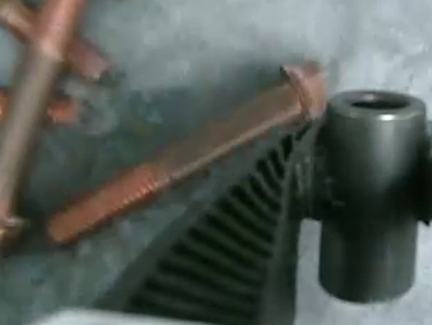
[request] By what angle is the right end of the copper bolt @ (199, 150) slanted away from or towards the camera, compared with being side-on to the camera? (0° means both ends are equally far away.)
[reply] Towards the camera by 2 deg
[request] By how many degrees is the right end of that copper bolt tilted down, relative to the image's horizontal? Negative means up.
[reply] -29
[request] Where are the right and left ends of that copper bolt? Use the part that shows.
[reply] (328, 78) and (47, 235)
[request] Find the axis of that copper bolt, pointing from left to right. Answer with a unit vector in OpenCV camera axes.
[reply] (0.87, -0.49, -0.03)
